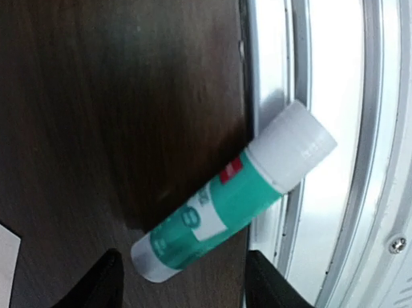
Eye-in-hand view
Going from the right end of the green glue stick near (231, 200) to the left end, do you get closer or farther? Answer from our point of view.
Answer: Farther
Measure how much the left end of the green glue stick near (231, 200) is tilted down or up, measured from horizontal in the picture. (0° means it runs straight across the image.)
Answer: Down by 40°
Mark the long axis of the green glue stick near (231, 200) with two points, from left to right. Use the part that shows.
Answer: (137, 271) and (318, 121)
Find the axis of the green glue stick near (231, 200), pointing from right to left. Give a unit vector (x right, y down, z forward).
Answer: (-0.71, 0.66, 0.25)
